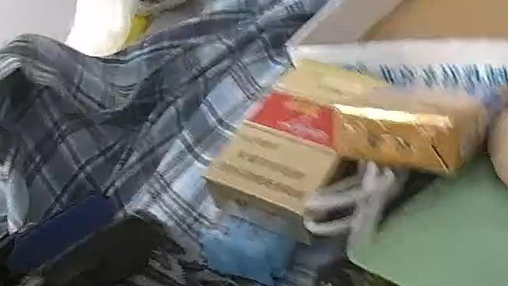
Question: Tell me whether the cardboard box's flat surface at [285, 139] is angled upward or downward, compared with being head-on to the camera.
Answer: Up.

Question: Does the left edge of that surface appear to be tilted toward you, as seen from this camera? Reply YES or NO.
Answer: NO

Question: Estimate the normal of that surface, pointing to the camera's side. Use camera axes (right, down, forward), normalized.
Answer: [-0.23, -0.69, -0.68]

